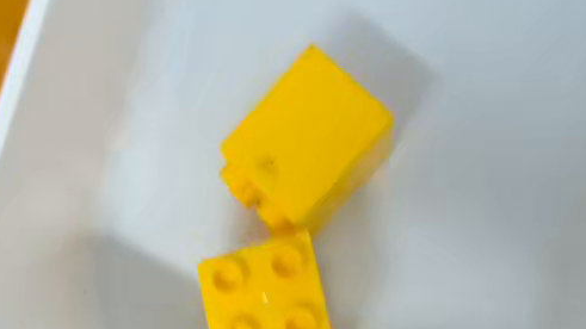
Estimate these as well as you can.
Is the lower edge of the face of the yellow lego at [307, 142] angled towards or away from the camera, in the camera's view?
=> towards the camera
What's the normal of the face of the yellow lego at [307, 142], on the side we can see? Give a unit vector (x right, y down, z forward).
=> [-0.09, -0.24, -0.97]
